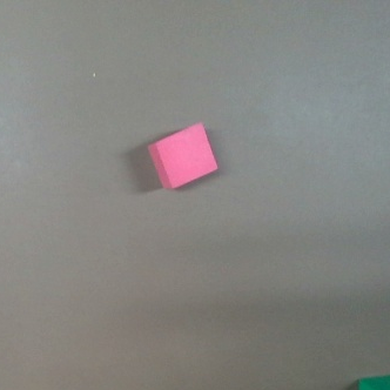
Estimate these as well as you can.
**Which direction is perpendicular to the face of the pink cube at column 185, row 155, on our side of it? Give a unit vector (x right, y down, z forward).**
(0.19, 0.03, -0.98)

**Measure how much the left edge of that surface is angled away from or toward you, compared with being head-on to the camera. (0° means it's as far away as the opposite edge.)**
toward me by 10 deg

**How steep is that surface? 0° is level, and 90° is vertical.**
3 deg

